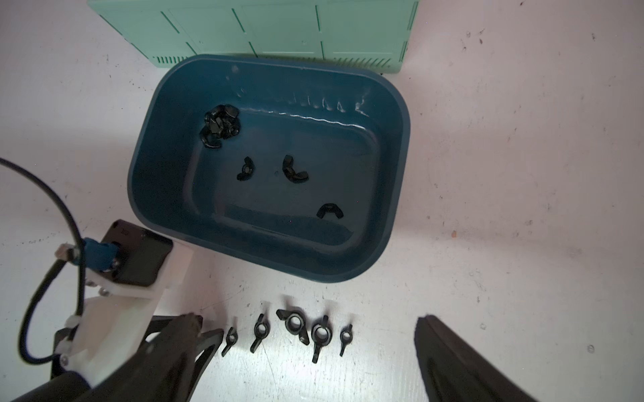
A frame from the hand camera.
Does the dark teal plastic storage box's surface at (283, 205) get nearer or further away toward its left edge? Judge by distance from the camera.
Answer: Further away.
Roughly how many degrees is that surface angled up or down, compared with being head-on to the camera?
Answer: Up by 9 degrees.
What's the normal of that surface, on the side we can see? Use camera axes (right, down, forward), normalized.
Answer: [-0.13, -0.17, -0.98]
